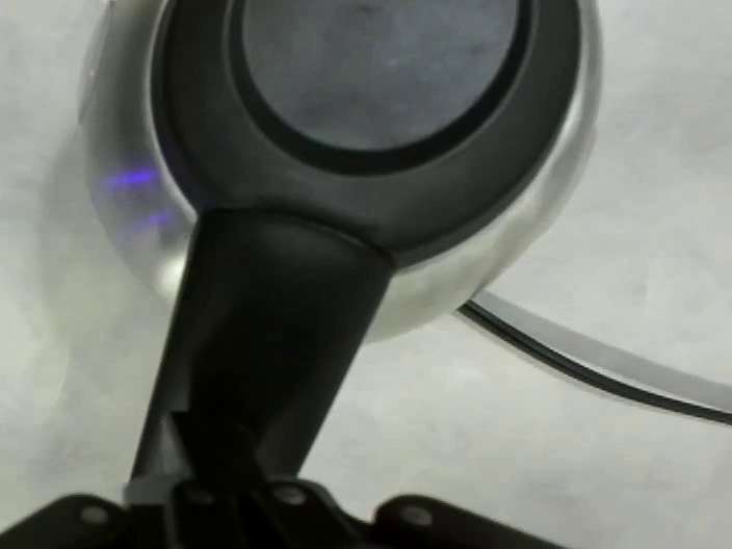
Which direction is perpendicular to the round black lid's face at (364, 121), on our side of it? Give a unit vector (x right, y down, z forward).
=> x=0.14, y=0.10, z=-0.99
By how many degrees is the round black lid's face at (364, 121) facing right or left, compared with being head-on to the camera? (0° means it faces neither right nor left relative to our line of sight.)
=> right by 7 deg
